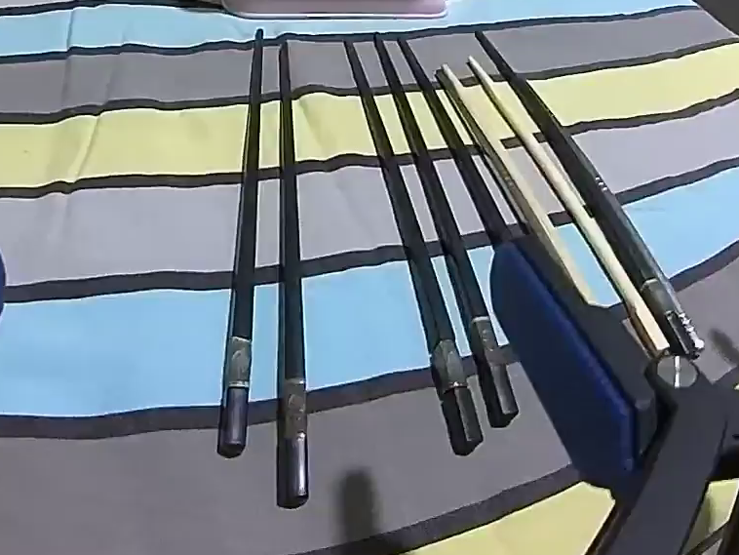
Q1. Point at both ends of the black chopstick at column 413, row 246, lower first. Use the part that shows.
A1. column 468, row 454 and column 347, row 38

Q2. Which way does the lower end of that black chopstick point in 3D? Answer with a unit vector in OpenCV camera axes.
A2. (0.17, 0.78, -0.60)

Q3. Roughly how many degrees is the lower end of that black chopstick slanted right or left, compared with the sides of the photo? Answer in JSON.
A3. {"direction": "right", "degrees": 16}

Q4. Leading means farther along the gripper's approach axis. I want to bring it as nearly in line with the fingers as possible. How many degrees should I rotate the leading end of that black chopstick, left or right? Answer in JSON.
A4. {"turn": "right", "degrees": 1}

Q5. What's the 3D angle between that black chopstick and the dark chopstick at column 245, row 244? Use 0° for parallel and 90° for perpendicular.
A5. 4°

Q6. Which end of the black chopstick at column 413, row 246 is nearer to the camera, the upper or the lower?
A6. The lower end

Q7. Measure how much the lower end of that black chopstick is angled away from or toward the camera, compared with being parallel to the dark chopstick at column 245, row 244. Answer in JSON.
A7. {"direction": "away", "degrees": 1}

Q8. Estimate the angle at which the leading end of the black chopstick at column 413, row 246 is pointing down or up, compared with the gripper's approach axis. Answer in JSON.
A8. {"direction": "up", "degrees": 17}

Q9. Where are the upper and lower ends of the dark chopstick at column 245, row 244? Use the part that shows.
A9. column 259, row 29 and column 230, row 457

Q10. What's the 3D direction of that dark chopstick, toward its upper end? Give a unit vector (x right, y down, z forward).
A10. (-0.10, -0.79, 0.61)

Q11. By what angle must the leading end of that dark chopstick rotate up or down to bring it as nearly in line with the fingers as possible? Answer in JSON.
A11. {"turn": "down", "degrees": 17}

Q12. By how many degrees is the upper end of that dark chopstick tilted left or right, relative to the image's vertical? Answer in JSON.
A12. {"direction": "right", "degrees": 4}

